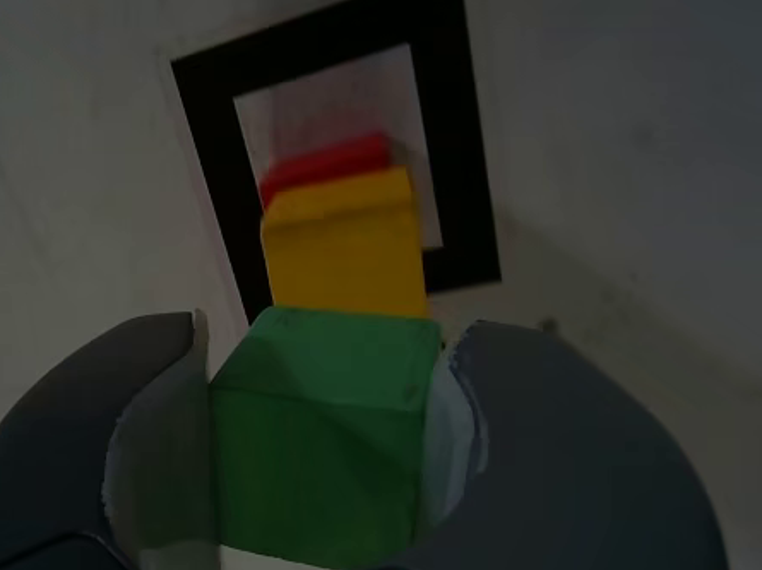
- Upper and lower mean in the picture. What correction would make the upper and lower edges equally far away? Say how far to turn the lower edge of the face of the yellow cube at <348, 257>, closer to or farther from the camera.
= turn it 14 degrees closer to the camera
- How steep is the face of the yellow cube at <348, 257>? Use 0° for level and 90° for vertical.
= 3 degrees
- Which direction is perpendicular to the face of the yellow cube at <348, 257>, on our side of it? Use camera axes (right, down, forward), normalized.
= [0.02, 0.28, -0.96]
